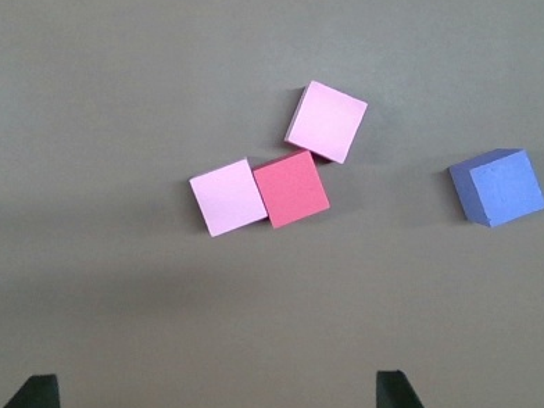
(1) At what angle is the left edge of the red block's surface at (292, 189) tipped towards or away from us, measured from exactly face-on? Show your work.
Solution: Normal (right, down, forward): x=0.04, y=0.11, z=-0.99
Result: 4° towards.
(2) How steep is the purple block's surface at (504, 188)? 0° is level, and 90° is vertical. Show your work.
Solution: Normal (right, down, forward): x=0.01, y=0.07, z=-1.00
Up: x=0.03, y=0.11, z=-0.99
Result: 3°.
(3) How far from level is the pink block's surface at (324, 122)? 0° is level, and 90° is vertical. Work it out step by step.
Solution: Normal (right, down, forward): x=0.00, y=0.13, z=-0.99
Up: x=0.03, y=0.11, z=-0.99
Result: 2°.
